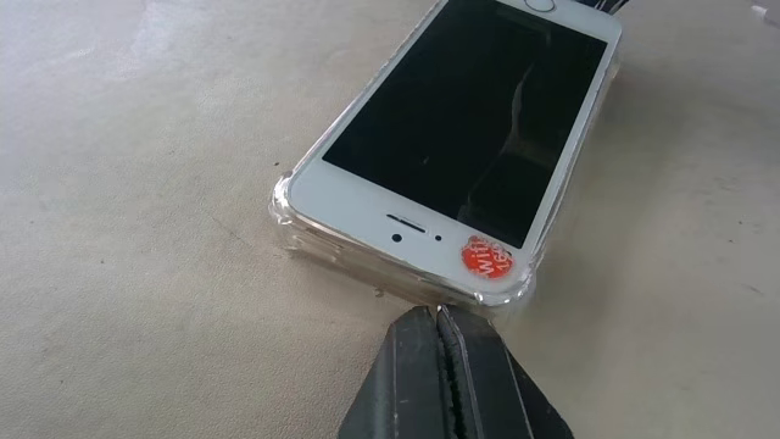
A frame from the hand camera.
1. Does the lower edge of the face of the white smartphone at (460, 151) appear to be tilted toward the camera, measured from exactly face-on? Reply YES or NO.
YES
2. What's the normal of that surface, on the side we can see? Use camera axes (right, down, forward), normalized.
[0.06, -0.59, -0.80]
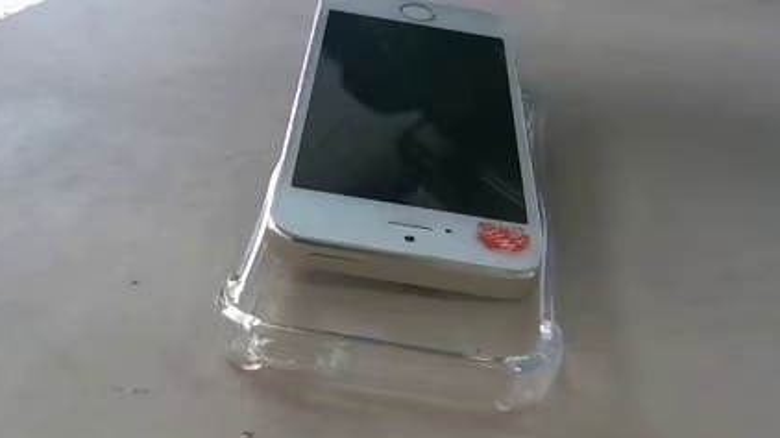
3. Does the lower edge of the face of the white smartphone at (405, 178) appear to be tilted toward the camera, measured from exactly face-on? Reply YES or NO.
YES
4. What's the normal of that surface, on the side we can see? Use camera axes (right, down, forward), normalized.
[0.14, -0.80, -0.58]
